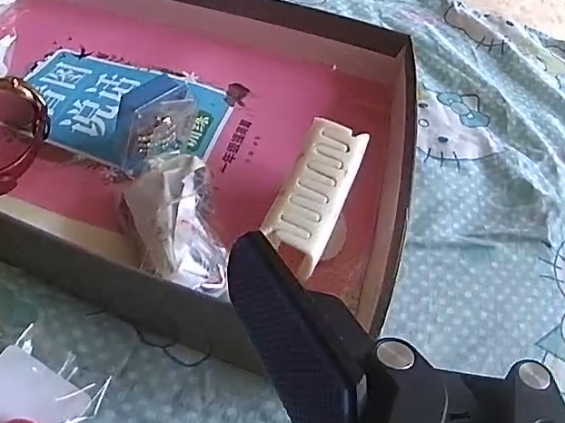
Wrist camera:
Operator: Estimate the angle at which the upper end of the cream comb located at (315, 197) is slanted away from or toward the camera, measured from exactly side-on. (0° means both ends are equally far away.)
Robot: Away from the camera by 39 degrees.
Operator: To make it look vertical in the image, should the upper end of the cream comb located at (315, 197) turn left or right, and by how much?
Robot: Turn it left by 26 degrees.
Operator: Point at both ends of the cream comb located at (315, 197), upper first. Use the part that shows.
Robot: (347, 125) and (278, 268)
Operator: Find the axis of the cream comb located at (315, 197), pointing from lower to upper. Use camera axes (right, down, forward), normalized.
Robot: (0.39, -0.72, 0.57)
